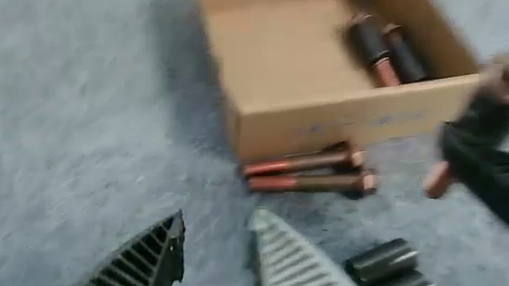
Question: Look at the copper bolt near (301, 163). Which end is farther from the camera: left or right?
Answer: The right end

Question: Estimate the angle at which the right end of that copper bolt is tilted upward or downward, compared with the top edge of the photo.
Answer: Upward by 8 degrees

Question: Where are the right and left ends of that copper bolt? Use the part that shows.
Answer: (364, 154) and (242, 171)

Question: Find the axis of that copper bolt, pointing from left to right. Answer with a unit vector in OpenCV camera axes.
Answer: x=0.98, y=-0.13, z=0.11

